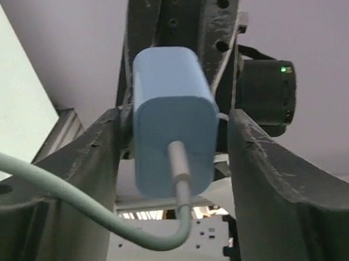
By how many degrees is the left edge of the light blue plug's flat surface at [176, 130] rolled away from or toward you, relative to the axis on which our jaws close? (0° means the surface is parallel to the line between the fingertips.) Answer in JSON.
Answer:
{"direction": "toward", "degrees": 2}
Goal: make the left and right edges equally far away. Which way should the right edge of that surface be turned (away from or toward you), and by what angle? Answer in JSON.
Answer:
{"turn": "toward", "degrees": 2}
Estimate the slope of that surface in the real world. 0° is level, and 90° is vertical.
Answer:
79°.
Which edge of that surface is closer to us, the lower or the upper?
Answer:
Upper.
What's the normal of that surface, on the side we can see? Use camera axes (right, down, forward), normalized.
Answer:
x=0.02, y=0.46, z=-0.89
